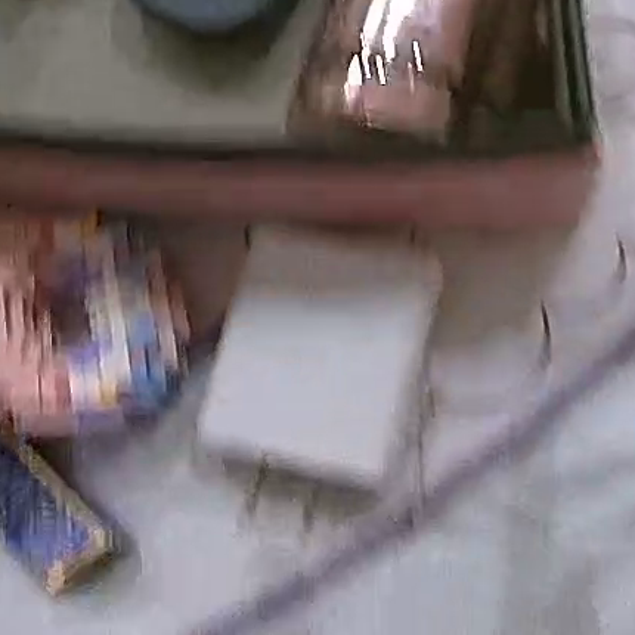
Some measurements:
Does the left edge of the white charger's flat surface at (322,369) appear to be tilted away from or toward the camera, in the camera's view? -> Away
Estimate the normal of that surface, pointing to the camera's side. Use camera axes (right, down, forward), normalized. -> x=-0.18, y=-0.16, z=-0.97
